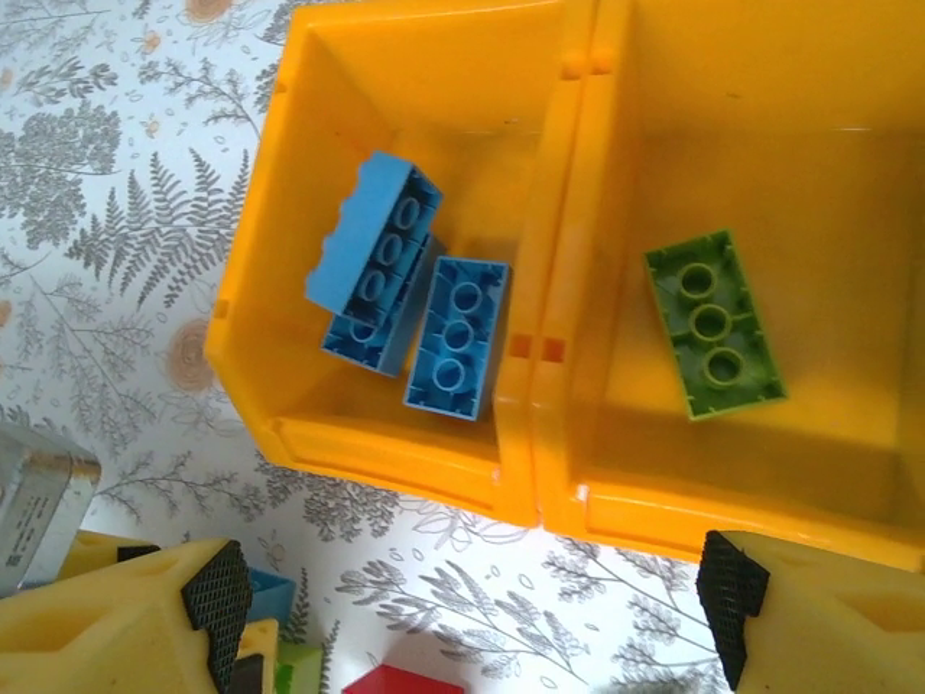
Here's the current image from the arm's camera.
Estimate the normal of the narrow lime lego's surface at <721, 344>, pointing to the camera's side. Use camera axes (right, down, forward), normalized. x=-0.27, y=-0.20, z=-0.94
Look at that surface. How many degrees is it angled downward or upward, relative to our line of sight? Up by 12 degrees
